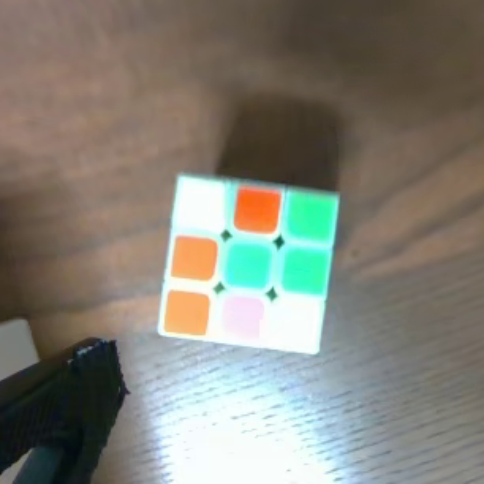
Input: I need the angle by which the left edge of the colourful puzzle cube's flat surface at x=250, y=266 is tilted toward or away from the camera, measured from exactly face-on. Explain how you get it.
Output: Normal (right, down, forward): (-0.12, 0.14, -0.98)
Result: 6 degrees away
